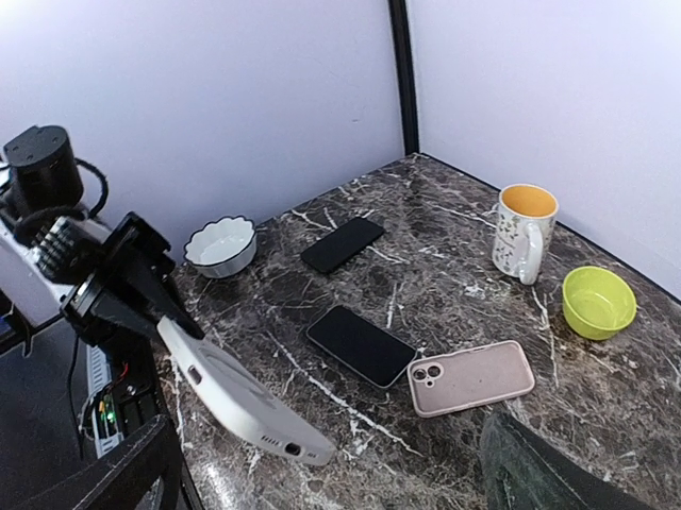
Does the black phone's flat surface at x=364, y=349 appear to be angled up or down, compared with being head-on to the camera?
up

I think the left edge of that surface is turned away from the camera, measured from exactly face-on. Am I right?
yes

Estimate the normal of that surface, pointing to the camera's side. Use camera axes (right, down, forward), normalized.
[-0.19, -0.74, -0.64]

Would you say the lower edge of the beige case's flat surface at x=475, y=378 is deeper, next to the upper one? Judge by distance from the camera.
no

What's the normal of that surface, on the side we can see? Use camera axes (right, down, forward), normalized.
[-0.15, -0.74, -0.66]

